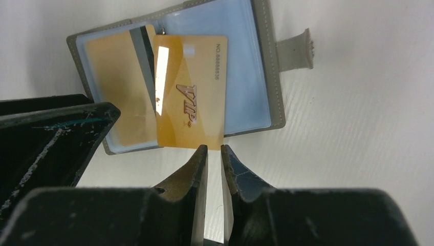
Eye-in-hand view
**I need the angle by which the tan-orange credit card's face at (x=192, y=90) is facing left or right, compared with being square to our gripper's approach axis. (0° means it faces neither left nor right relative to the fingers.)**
left by 9 degrees

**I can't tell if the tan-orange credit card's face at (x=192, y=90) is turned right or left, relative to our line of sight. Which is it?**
left

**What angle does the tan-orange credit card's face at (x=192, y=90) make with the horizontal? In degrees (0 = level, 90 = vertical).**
2 degrees

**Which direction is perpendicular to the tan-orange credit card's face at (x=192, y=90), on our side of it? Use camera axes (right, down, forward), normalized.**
[-0.12, 0.24, -0.96]

